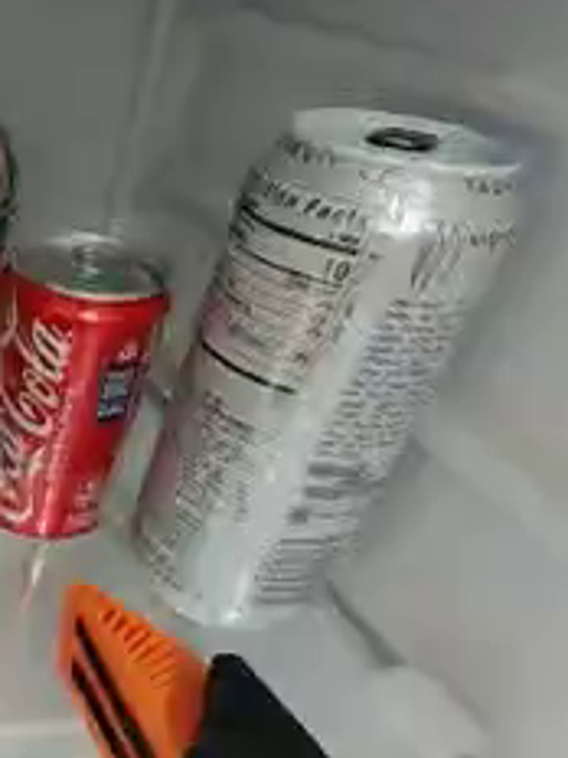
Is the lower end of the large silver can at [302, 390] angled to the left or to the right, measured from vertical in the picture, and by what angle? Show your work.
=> Ends: lower [202, 625]; upper [416, 115]
Result: left by 23°
